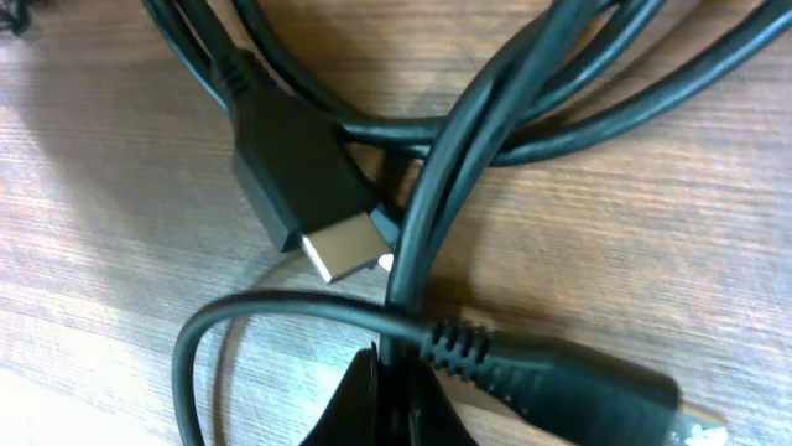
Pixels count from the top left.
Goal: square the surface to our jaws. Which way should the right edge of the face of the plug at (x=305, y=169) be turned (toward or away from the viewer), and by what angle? Turn it 17° toward the viewer
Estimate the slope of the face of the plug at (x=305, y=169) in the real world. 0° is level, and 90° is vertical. 46°
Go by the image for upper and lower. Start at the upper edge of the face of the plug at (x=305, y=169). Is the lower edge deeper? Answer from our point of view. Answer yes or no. No
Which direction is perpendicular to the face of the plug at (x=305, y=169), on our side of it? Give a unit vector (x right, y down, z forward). [0.30, -0.30, -0.90]
